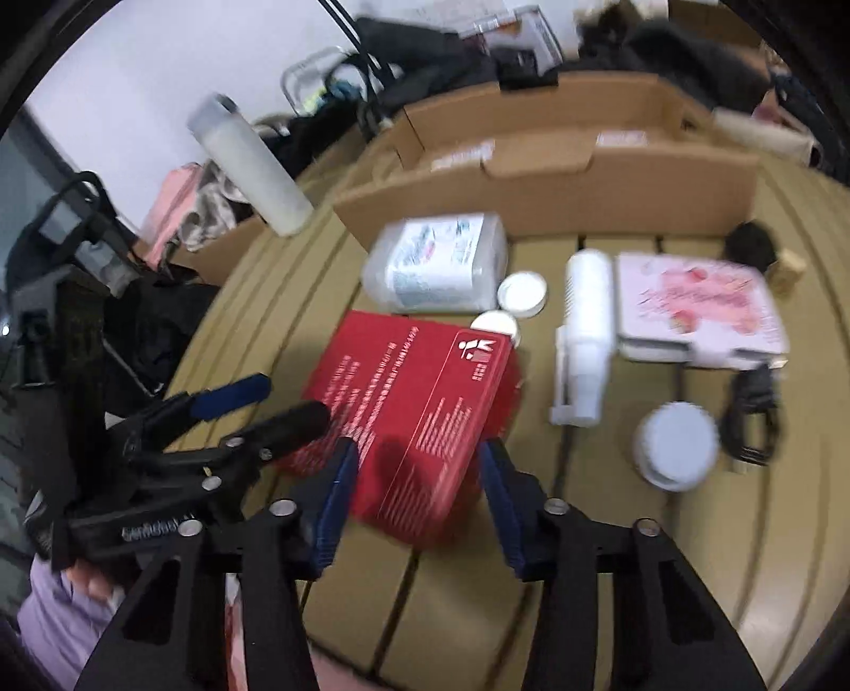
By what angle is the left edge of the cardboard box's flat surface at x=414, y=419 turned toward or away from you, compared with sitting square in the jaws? 23 degrees away
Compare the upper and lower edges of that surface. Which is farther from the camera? upper
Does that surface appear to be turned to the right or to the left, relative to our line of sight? left
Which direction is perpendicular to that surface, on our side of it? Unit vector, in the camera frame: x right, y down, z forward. x=-0.38, y=-0.51, z=-0.77
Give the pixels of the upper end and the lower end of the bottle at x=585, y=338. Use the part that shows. x=589, y=249 and x=573, y=427
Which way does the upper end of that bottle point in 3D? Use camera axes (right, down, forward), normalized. x=0.28, y=-0.90, z=0.34
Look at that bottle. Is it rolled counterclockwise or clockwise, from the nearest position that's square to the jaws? CW
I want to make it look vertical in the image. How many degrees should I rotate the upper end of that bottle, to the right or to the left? turn it 5 degrees left
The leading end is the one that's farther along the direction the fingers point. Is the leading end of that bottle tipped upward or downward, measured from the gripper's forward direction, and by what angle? 57 degrees up
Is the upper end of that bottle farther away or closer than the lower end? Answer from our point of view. farther away
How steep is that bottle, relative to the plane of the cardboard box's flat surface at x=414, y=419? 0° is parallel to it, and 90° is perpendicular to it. 5 degrees
